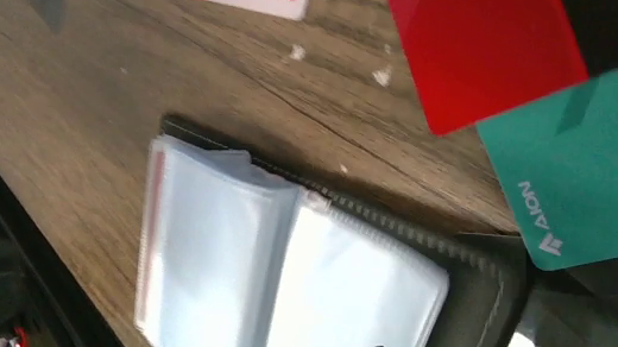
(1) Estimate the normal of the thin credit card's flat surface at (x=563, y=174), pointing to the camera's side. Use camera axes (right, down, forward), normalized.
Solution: x=-0.62, y=0.08, z=-0.78
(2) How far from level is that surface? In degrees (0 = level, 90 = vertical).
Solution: 1 degree
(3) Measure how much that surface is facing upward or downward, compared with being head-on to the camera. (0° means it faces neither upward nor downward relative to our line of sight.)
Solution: 5 degrees downward
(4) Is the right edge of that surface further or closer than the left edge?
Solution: closer
